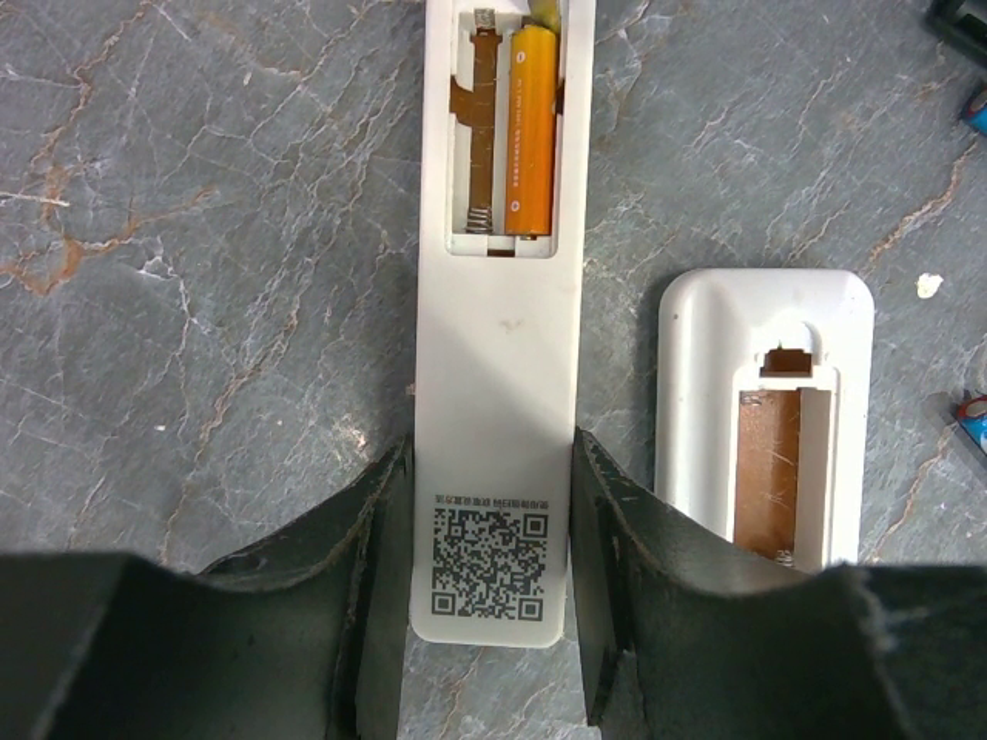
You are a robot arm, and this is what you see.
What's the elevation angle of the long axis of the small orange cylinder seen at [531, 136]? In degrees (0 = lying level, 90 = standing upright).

0 degrees

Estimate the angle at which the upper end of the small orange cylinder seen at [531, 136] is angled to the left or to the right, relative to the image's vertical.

4 degrees right

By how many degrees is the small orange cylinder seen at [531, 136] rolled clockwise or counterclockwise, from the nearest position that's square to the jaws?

6 degrees CW

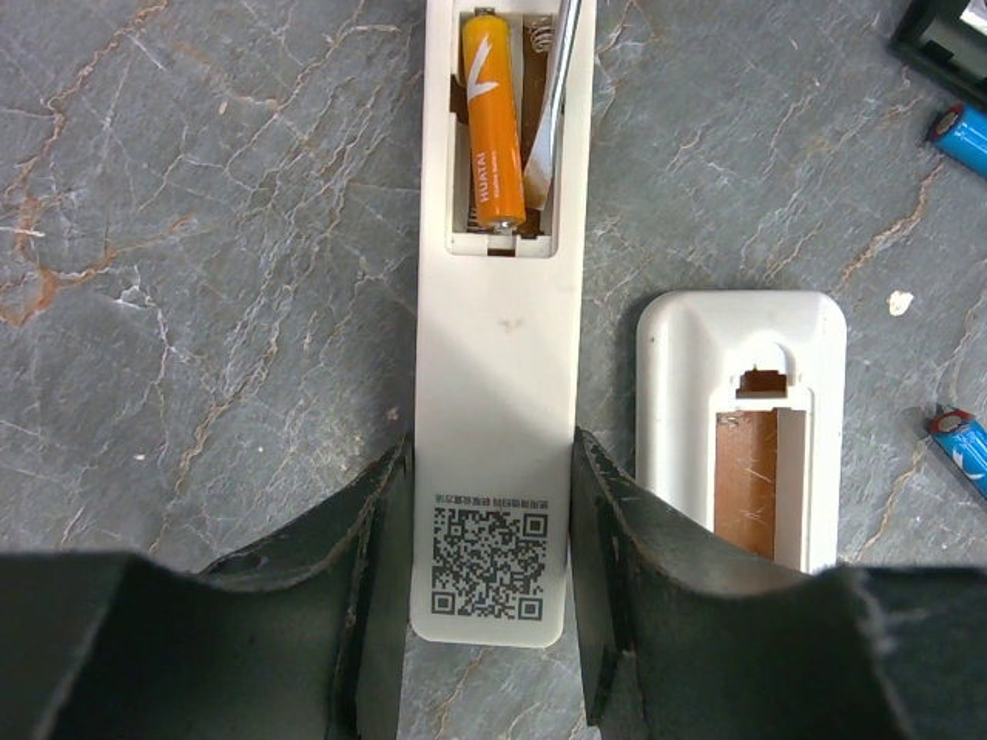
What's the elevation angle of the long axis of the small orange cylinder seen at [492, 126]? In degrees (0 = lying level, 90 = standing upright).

6 degrees

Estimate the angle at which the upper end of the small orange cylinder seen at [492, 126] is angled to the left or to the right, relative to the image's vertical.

5 degrees left

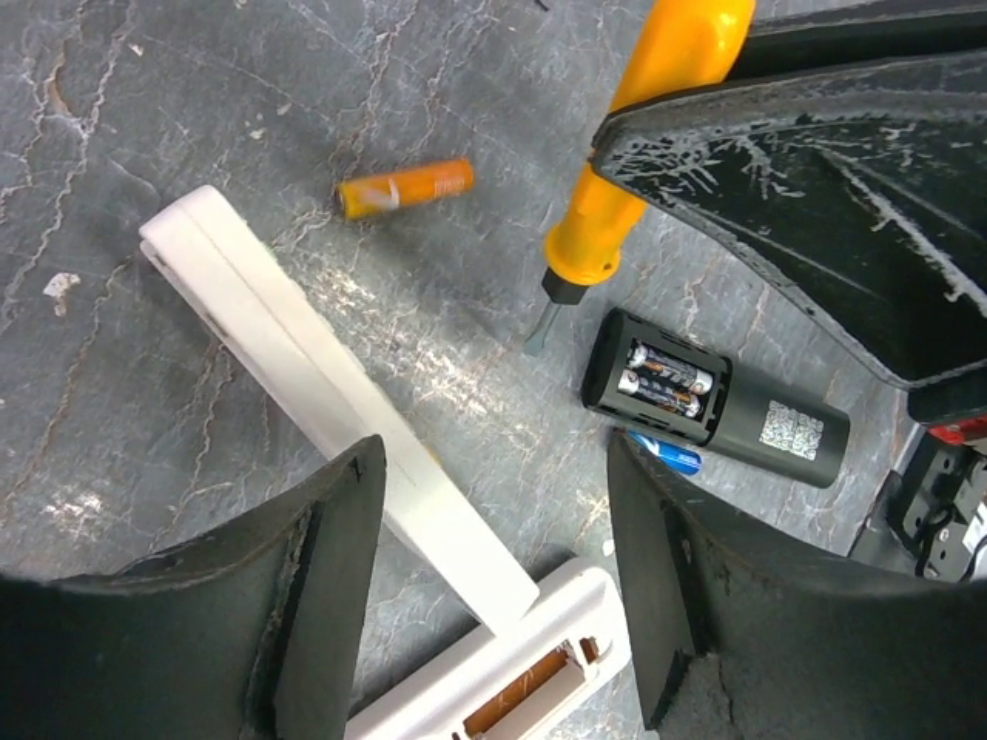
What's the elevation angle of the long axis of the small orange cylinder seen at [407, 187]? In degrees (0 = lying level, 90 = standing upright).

3 degrees

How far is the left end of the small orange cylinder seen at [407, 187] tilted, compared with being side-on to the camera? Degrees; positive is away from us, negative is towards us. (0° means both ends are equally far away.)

-24

